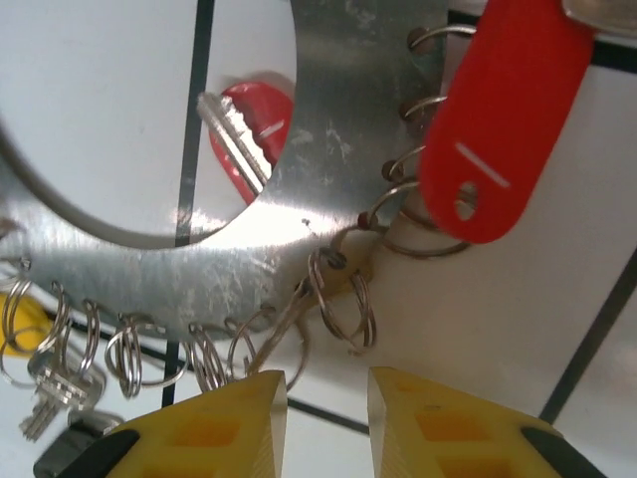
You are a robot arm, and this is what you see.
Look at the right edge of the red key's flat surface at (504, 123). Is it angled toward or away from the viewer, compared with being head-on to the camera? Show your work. Normal (right, down, forward): [0.26, 0.22, -0.94]
Result: away
